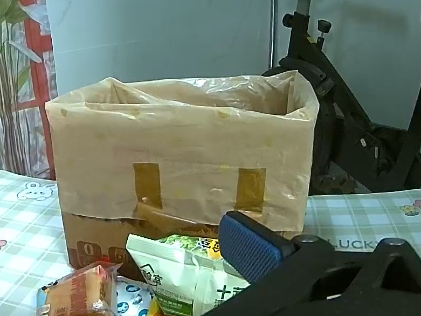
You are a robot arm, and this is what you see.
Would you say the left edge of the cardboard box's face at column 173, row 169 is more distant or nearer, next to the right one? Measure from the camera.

More distant.

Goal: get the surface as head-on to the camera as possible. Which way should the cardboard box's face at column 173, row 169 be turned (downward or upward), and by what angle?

Turn it up by 24 degrees.

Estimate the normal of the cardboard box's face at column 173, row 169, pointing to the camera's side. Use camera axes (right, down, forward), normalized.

x=-0.17, y=0.37, z=-0.91

